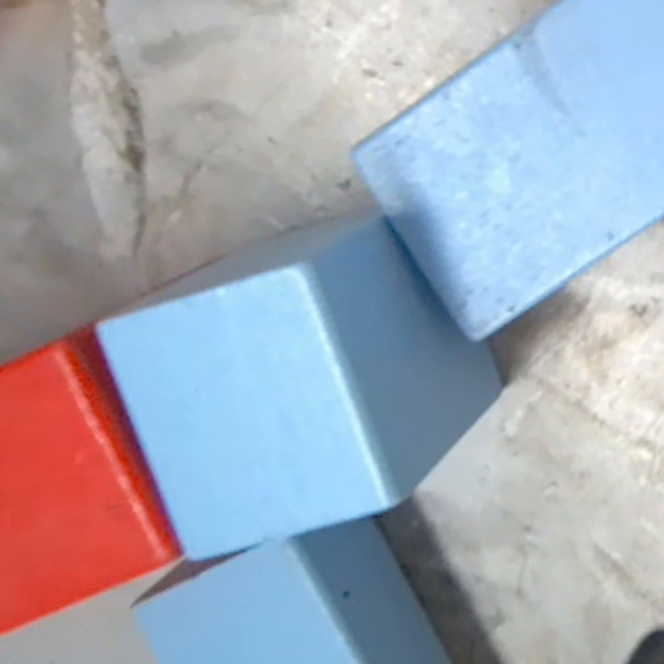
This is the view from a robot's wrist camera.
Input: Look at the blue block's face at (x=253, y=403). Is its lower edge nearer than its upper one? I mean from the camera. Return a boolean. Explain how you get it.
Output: Normal (right, down, forward): (-0.51, 0.35, -0.79)
Result: False
